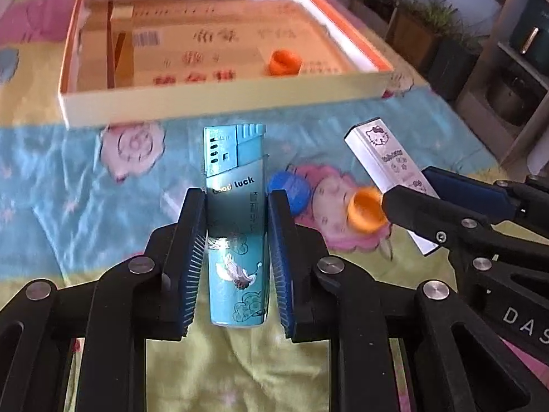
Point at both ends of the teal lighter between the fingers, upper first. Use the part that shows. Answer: (236, 124) and (236, 327)
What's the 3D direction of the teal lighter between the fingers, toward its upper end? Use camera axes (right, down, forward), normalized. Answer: (-0.01, -1.00, -0.03)
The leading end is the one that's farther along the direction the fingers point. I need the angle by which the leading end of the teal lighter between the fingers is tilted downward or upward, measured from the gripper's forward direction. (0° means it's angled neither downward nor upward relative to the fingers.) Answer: Up by 60°.
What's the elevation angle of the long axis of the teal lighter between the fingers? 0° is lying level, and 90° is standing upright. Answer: 34°.
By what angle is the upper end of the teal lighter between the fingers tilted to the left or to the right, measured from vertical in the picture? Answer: 0°.
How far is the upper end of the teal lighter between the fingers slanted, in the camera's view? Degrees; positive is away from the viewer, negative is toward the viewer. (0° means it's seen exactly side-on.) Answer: -6
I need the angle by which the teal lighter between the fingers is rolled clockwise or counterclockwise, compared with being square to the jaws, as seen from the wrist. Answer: 0°.
